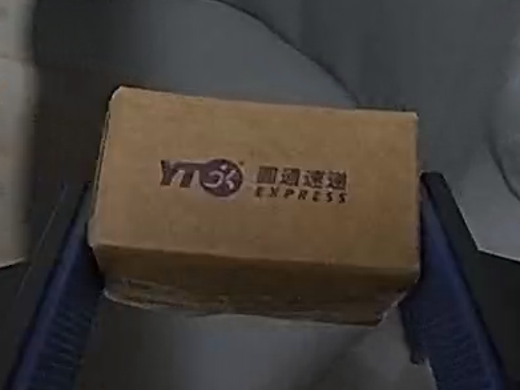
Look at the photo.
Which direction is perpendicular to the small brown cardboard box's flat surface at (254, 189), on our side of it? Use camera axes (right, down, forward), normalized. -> (0.00, -0.39, -0.92)
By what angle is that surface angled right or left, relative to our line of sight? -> 0 degrees
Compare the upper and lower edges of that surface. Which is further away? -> upper
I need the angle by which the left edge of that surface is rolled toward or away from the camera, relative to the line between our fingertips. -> 1 degree away
